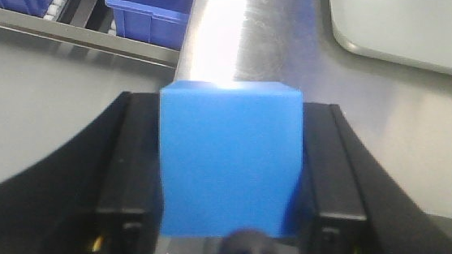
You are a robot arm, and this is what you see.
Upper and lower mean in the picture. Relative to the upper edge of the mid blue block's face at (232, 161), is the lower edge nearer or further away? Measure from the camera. Further away.
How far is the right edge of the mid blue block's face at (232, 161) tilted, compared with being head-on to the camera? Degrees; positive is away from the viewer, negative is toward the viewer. 2
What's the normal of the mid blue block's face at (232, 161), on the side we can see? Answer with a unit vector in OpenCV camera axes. (0.02, 0.31, -0.95)
